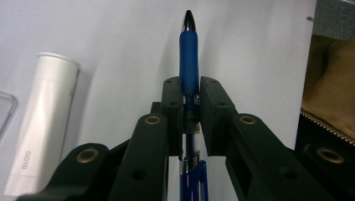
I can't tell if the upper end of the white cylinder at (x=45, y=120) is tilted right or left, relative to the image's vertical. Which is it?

Right

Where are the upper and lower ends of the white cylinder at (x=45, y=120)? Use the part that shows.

(x=59, y=55) and (x=28, y=194)

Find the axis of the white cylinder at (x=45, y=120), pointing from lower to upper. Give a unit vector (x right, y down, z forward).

[0.09, -0.98, 0.17]

